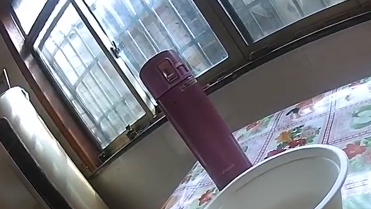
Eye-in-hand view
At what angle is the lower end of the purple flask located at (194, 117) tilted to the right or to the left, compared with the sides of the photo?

33 deg right

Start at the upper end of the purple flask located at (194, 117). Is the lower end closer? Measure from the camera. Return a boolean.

false

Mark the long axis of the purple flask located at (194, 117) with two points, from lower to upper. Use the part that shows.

(234, 179) and (154, 55)

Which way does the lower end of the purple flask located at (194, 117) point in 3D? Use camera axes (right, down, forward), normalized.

x=0.54, y=0.84, z=0.08

